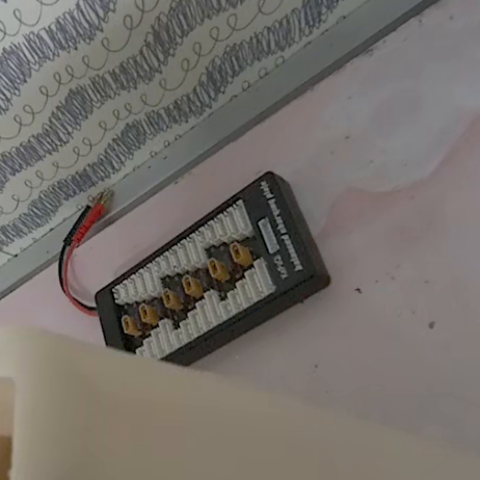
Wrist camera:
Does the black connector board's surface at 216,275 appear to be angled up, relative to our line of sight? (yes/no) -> yes
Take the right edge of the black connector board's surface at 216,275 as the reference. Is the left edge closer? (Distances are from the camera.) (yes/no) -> no
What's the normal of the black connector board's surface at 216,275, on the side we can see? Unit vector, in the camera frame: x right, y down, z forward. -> [-0.53, -0.24, -0.81]
